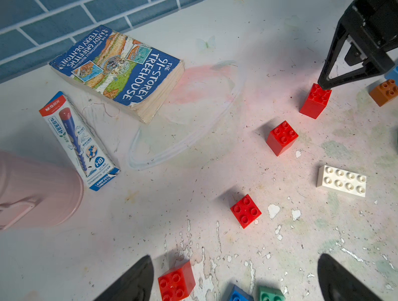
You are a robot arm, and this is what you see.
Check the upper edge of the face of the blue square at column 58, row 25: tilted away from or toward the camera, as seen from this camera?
toward
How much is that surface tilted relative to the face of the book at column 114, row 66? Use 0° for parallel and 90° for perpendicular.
87°
